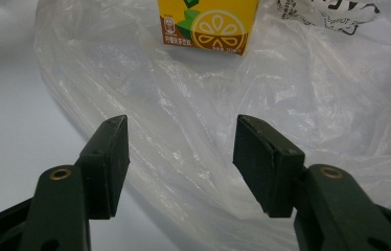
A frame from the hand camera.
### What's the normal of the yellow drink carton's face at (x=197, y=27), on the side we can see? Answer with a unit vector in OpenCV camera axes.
(-0.29, 0.73, -0.62)

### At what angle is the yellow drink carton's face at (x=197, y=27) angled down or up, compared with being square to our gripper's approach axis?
34 degrees down

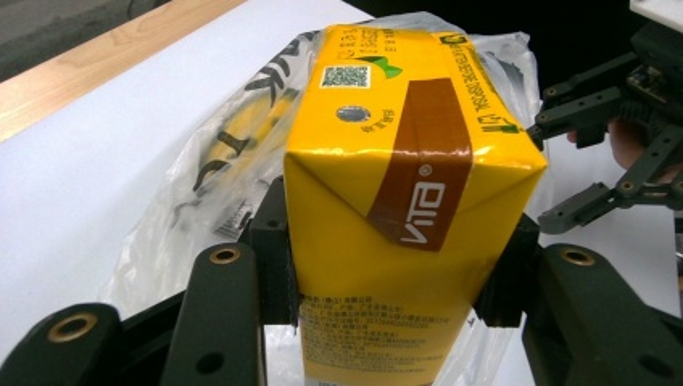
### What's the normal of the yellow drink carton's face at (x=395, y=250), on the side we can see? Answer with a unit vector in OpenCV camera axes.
(-0.05, 0.60, -0.80)

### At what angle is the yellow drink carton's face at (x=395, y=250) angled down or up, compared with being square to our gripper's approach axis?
18 degrees down

